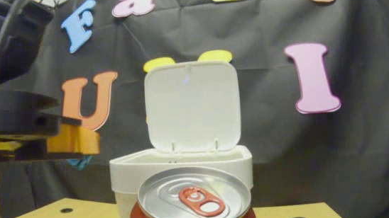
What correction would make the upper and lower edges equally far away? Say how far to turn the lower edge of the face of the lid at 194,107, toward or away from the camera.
turn it 3° away from the camera
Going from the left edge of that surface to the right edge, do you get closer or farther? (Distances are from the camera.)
closer
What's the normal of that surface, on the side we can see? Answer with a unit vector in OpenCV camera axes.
[-0.20, -0.04, -0.98]
